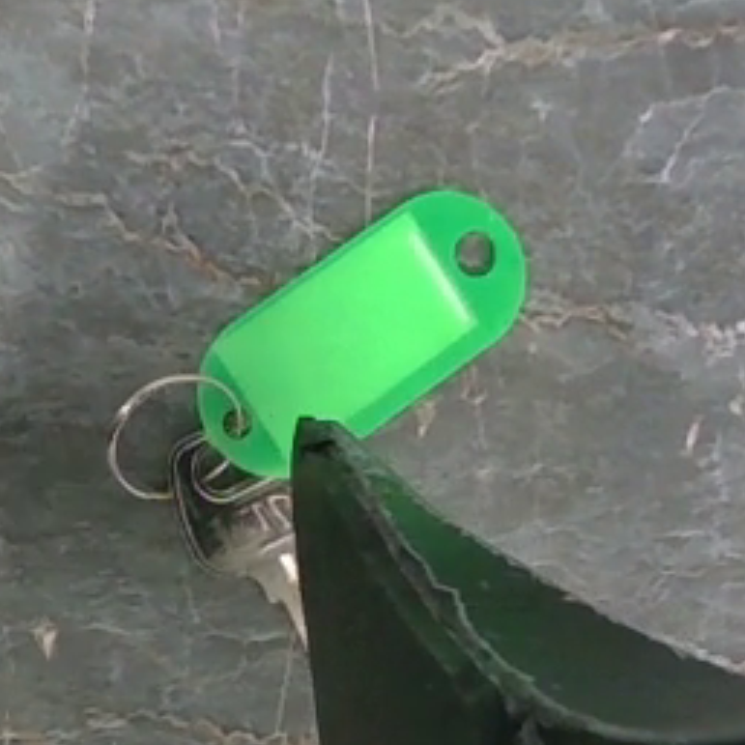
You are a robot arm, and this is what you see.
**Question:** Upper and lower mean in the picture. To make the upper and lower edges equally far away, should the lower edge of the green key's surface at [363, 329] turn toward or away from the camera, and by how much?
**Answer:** 0°

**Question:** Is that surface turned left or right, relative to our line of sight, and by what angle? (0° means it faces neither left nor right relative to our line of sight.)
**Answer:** 16° right

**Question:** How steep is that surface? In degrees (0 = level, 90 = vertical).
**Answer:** 4°

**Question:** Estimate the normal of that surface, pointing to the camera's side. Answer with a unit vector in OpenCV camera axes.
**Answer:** [0.29, 0.03, -0.96]

